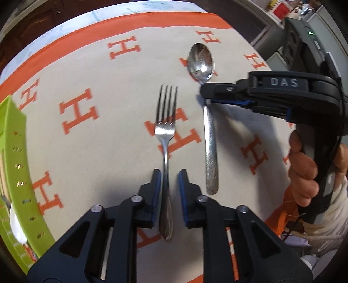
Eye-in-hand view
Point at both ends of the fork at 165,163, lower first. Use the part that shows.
166,240 and 166,84

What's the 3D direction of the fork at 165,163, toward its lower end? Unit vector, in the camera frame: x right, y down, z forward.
[0.01, 0.97, -0.24]

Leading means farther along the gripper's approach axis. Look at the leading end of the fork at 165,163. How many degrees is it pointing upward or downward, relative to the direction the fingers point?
Up by 59°

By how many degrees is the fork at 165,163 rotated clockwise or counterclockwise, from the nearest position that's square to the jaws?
CCW by 1°

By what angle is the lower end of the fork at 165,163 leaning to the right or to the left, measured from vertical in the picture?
0°

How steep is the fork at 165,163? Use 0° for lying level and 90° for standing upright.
1°

